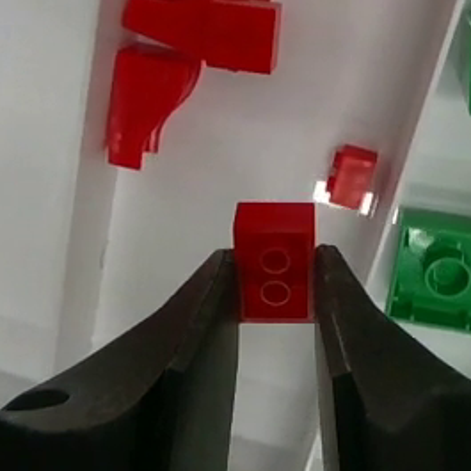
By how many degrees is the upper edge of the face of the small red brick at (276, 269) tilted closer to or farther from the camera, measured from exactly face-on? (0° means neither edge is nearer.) 23 degrees closer
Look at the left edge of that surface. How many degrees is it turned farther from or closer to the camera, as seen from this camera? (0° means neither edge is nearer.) 3 degrees farther
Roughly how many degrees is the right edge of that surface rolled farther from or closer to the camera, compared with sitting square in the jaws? 0 degrees
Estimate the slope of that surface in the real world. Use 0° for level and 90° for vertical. 9 degrees
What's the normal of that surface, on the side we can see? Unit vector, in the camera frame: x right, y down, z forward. (-0.10, 0.35, -0.93)
